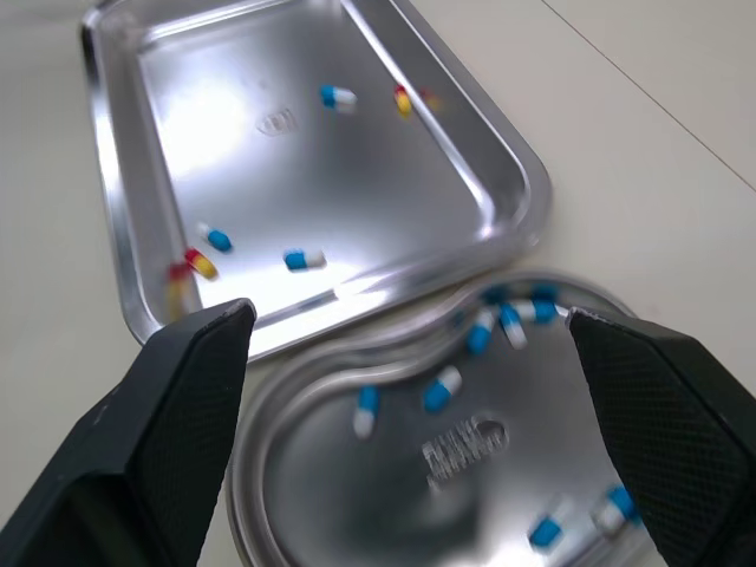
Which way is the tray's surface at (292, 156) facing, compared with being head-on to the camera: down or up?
up

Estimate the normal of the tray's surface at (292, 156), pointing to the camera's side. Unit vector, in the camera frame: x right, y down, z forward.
(-0.03, -0.48, -0.88)

